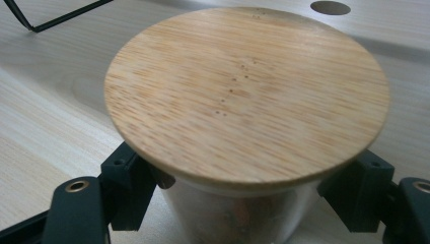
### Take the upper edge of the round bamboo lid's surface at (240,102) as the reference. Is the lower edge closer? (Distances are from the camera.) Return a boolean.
true

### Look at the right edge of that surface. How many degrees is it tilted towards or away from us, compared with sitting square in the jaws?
towards us by 2 deg

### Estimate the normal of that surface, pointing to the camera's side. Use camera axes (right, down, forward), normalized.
[-0.02, -0.64, -0.77]

